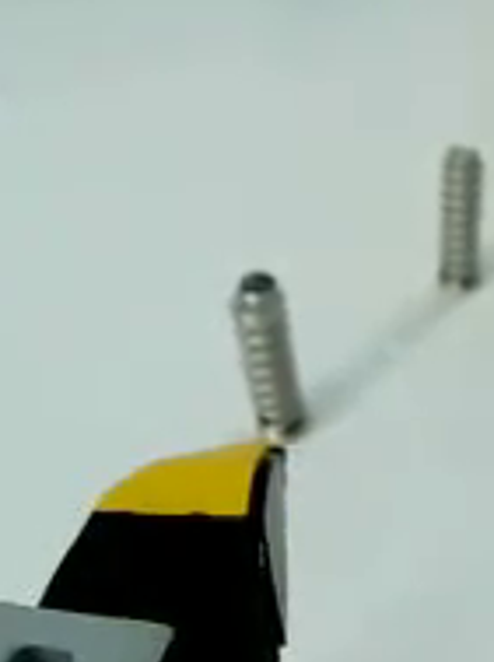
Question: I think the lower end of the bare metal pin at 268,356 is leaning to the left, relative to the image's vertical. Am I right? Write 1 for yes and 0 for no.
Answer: 0

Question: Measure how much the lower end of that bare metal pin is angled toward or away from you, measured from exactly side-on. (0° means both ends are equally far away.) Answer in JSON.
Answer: {"direction": "away", "degrees": 44}

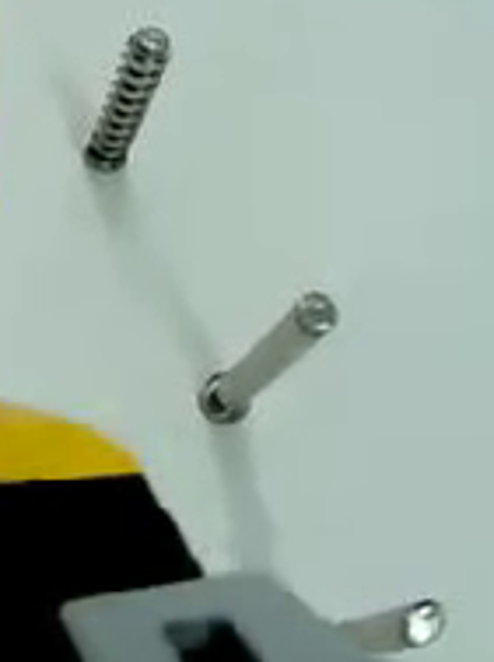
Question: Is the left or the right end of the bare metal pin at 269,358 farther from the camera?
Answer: left

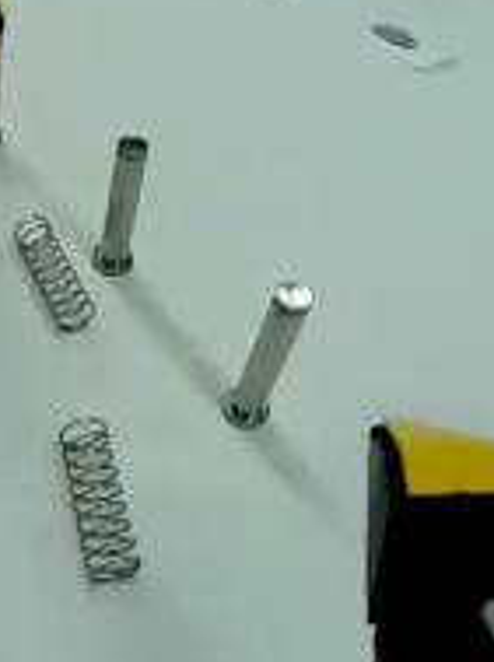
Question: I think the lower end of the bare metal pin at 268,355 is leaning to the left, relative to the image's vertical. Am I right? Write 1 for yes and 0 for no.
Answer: 1

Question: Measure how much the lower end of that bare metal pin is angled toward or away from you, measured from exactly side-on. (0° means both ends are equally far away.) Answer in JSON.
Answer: {"direction": "away", "degrees": 47}

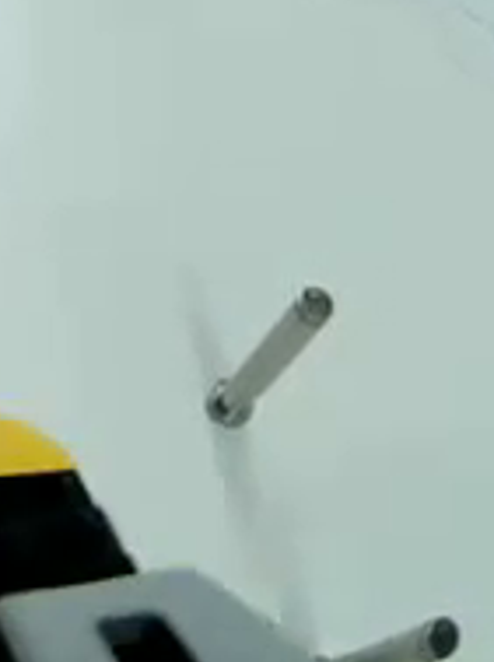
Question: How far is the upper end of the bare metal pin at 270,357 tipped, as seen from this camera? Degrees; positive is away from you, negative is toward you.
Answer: -48

